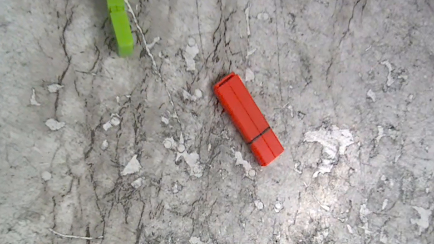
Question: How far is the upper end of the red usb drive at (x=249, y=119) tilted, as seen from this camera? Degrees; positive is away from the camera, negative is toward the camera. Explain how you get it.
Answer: Ends: upper (x=223, y=78); lower (x=273, y=160)
Axis, lower to upper (right, down, forward): (-0.56, -0.83, -0.01)
Result: -3

